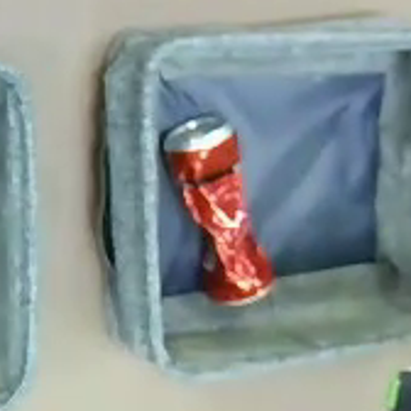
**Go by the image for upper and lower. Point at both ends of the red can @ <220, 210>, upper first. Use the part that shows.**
<192, 117> and <245, 304>

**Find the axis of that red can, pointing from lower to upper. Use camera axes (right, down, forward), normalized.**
(-0.27, -0.89, -0.36)

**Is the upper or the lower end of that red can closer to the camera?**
Upper.

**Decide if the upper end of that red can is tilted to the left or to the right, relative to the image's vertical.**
Left.

